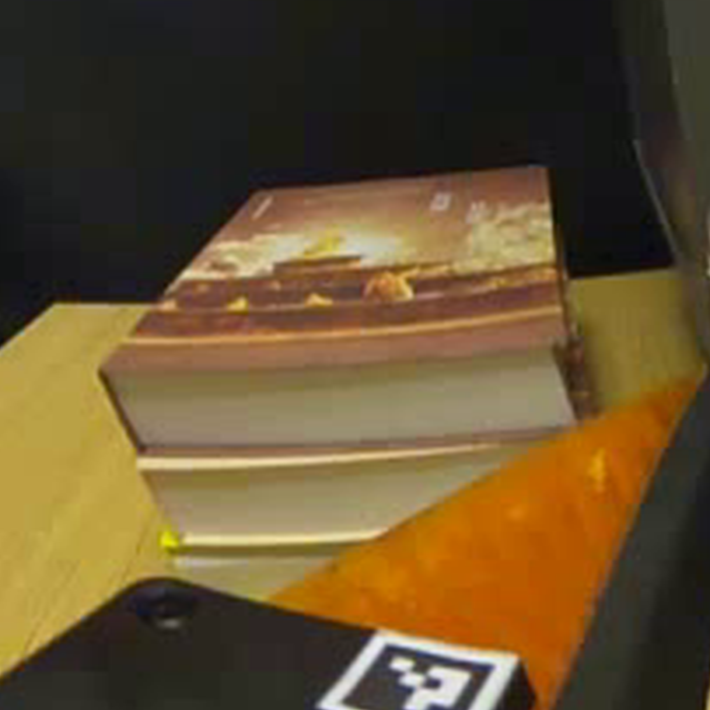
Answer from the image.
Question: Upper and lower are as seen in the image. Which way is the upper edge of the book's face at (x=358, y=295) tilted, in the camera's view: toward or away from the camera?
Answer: Away.

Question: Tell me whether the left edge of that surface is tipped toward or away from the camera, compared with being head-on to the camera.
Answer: Away.

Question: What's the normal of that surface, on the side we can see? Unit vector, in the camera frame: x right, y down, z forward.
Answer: (-0.21, -0.88, -0.43)

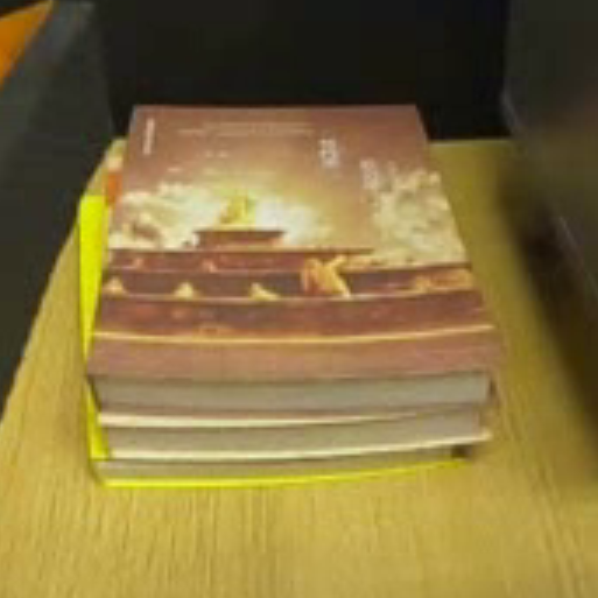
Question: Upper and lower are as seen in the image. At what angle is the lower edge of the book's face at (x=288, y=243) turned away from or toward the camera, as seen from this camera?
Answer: Toward by 47 degrees.

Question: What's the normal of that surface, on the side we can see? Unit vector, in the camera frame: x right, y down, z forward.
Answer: (0.03, -0.69, -0.72)

